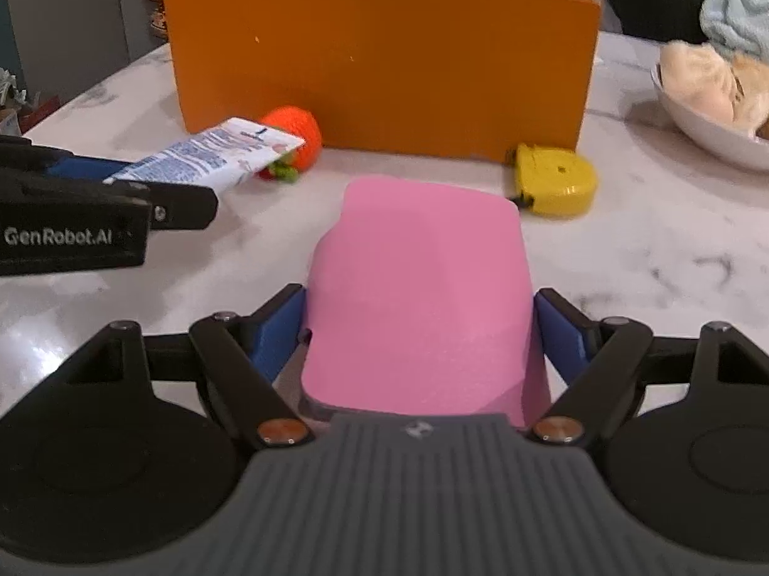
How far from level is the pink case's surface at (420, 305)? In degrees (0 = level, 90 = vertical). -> 7 degrees
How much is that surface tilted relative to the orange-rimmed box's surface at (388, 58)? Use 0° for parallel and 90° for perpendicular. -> 85 degrees
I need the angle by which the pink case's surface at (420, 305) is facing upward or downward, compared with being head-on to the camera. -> up by 35 degrees
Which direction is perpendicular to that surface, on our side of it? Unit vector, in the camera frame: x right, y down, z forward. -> (0.03, -0.60, -0.80)
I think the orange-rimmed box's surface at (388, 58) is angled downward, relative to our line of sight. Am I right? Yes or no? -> yes
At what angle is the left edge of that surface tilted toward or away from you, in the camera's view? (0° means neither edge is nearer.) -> away by 12 degrees
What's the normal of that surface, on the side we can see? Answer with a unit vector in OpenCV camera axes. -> (-0.19, 0.72, -0.67)
